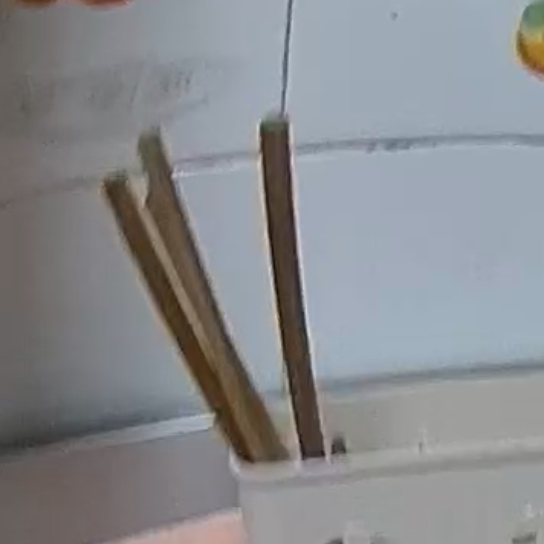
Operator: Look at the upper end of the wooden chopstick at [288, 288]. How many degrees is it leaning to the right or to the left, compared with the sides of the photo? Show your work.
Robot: Ends: upper [273, 116]; lower [314, 459]
Result: left by 7 degrees
